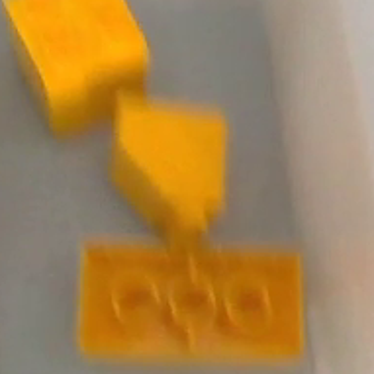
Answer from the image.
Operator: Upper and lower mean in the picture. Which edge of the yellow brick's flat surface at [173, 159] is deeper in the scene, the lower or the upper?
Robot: The upper edge
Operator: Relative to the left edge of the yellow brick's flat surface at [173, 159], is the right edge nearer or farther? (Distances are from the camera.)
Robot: Farther
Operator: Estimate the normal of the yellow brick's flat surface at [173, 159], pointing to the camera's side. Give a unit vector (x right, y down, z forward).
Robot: [0.17, -0.17, -0.97]
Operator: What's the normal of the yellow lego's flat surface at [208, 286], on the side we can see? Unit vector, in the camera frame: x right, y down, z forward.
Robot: [0.05, -0.25, -0.97]
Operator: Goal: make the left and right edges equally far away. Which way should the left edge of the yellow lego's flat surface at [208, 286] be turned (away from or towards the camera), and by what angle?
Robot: Turn it away from the camera by 4°
